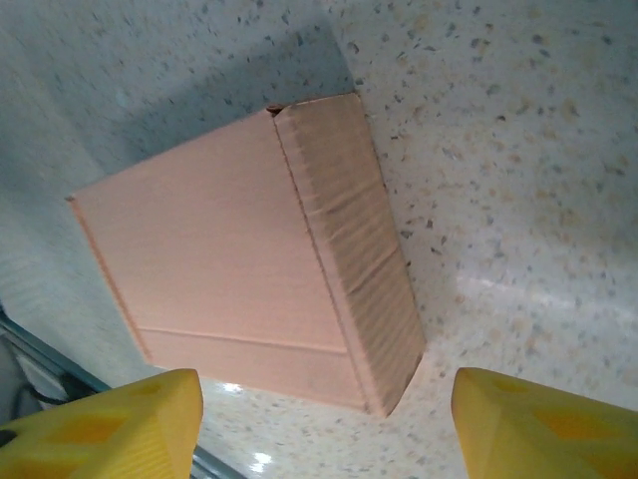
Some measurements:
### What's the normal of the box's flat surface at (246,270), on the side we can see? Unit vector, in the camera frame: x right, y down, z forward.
x=-0.55, y=0.37, z=-0.75

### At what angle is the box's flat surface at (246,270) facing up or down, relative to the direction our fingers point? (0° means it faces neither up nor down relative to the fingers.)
0 deg

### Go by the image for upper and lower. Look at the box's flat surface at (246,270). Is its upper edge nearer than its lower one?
Yes

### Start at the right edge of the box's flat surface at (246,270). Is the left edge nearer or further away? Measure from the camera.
Further away

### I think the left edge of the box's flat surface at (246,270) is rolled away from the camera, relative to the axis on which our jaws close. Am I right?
Yes

